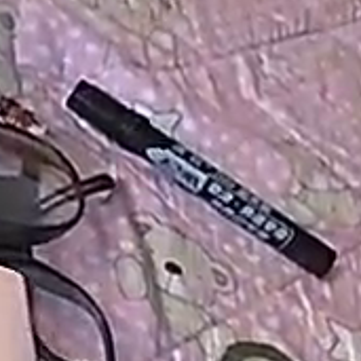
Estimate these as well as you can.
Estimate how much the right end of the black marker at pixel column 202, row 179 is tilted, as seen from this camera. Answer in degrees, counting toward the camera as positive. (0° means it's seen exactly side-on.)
-12
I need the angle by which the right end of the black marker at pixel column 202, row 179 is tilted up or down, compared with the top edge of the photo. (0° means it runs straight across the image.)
34 deg down
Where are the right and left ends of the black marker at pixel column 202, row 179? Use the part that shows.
column 334, row 269 and column 70, row 89
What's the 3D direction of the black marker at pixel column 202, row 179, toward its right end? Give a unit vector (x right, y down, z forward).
[0.81, 0.55, 0.20]
